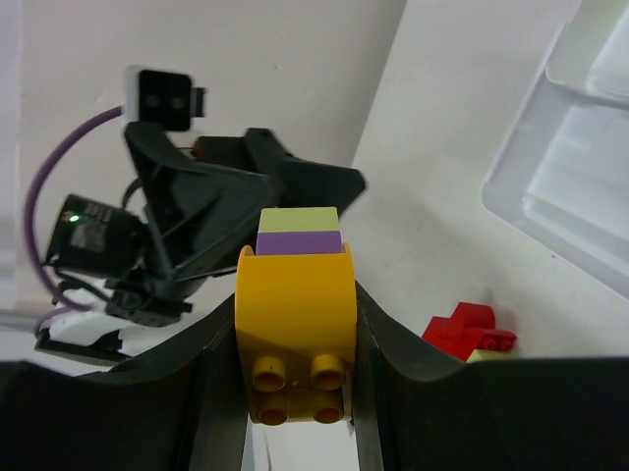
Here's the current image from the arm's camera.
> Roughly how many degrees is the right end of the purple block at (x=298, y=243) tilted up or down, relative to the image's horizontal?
Up by 1°
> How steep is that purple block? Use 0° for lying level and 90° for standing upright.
71°
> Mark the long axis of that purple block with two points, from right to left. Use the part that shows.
(x=341, y=242) and (x=255, y=243)
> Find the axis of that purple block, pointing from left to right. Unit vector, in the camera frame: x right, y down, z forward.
[1.00, -0.02, 0.03]
